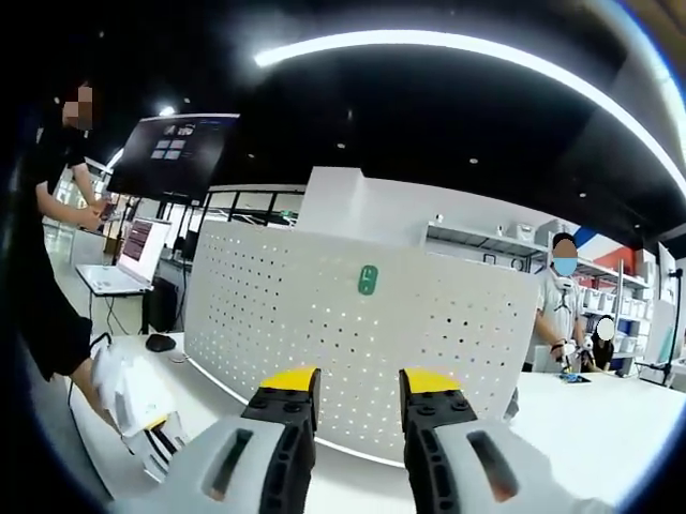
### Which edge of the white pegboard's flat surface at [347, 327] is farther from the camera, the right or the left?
The left edge

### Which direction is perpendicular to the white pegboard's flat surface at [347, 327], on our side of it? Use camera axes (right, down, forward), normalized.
[-0.33, -0.16, -0.93]

